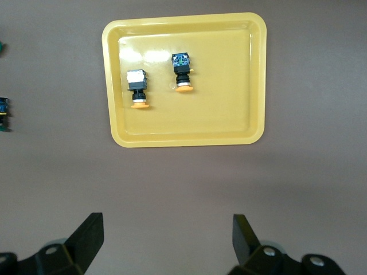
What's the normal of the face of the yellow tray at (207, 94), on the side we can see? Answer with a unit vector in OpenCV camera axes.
x=-0.05, y=0.19, z=-0.98
